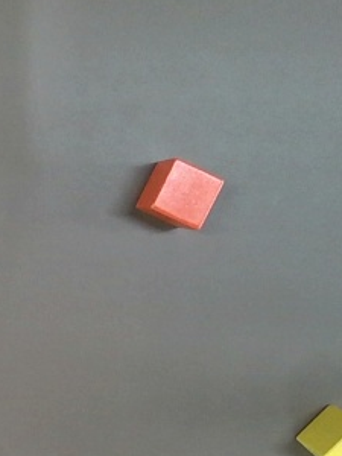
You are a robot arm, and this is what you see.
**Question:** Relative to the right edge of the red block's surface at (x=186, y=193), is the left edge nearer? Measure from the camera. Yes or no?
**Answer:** yes

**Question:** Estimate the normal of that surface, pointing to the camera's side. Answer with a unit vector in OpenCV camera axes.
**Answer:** (0.37, -0.01, -0.93)

